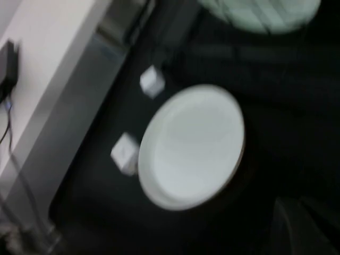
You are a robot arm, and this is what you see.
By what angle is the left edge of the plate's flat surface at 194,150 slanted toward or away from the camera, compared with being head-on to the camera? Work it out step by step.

Normal (right, down, forward): (-0.63, -0.40, -0.67)
Result: away by 38 deg

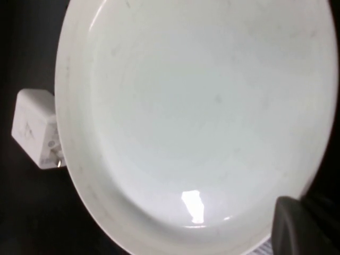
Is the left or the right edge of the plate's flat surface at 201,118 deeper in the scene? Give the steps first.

Normal (right, down, forward): (-0.66, 0.02, -0.75)
Result: left

